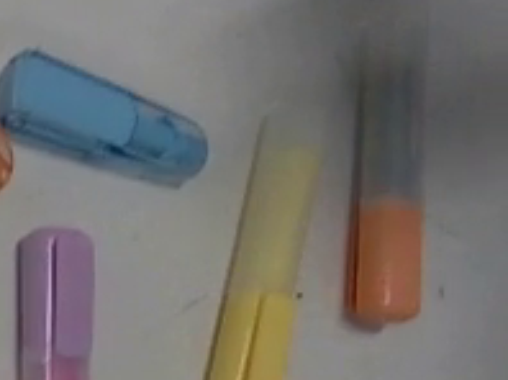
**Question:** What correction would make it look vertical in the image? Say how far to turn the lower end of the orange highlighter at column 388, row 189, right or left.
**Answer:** Turn it 2° right.

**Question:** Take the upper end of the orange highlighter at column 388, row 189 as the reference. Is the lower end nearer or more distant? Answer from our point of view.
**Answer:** Nearer.

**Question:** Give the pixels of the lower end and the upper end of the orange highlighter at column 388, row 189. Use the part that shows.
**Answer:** column 384, row 327 and column 392, row 44

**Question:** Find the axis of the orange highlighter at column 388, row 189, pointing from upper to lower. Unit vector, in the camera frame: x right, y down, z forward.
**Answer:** [0.03, 0.93, -0.37]

